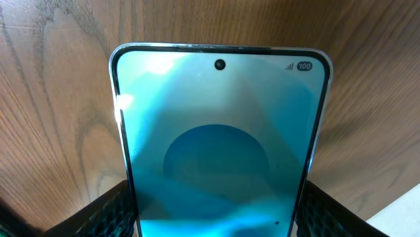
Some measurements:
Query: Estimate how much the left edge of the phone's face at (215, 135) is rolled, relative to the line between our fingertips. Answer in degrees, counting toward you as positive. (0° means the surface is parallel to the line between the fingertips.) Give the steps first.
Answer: Normal (right, down, forward): x=-0.03, y=0.38, z=-0.92
Line between the fingertips: x=1.00, y=0.01, z=-0.01
Result: -1
